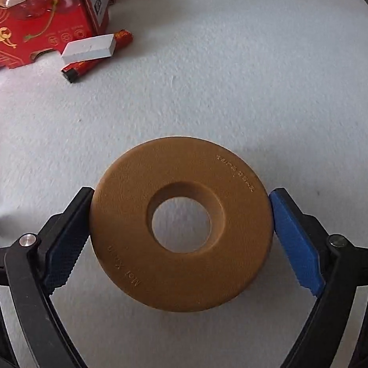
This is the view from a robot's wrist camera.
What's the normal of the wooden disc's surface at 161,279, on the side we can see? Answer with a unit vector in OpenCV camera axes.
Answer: (0.05, -0.30, -0.95)
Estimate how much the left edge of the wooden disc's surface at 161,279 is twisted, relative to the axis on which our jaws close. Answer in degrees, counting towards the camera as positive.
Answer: 3
